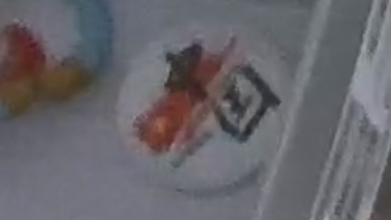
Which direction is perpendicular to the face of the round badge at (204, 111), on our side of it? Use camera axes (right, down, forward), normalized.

x=-0.34, y=-0.26, z=-0.90

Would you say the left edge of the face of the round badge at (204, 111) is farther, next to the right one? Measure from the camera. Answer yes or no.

yes

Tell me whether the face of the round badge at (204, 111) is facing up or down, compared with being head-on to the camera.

up

